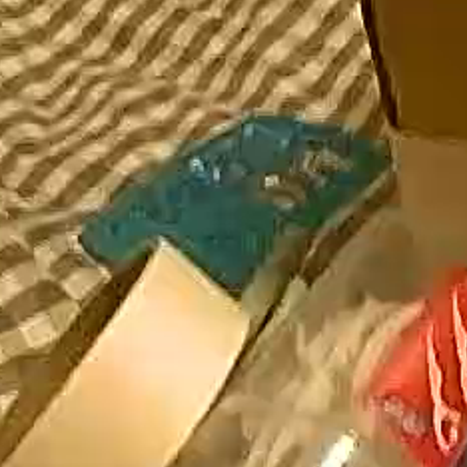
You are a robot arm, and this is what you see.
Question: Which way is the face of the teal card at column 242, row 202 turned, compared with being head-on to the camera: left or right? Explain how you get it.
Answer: Normal (right, down, forward): [-0.13, -0.80, -0.59]
Result: left

